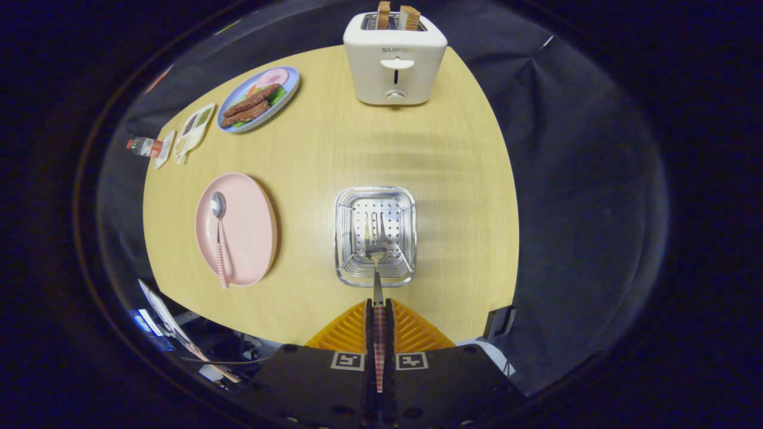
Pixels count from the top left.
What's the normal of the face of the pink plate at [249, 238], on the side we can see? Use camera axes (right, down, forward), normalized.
x=0.00, y=-0.04, z=-1.00
